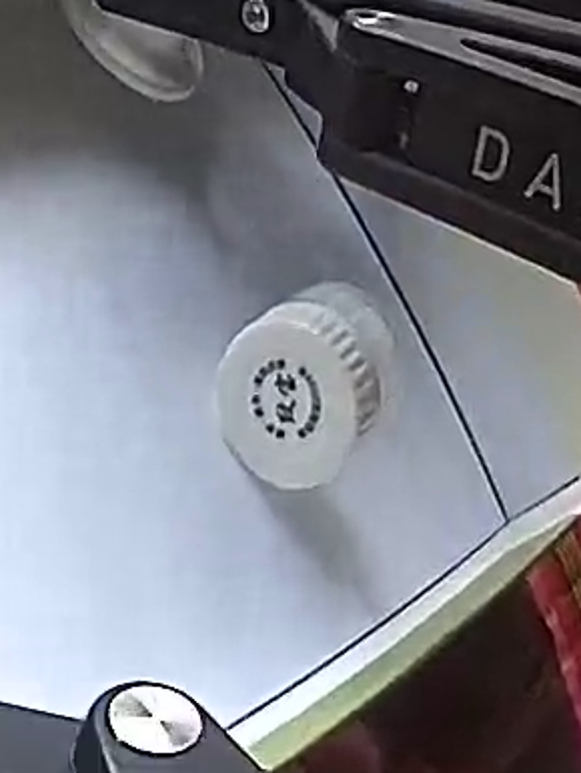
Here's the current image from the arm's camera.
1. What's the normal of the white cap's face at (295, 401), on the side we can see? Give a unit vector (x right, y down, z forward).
(-0.49, 0.28, -0.83)
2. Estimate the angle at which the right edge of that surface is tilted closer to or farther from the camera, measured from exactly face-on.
Closer to the camera by 31°
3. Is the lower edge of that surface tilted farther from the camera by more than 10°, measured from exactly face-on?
Yes
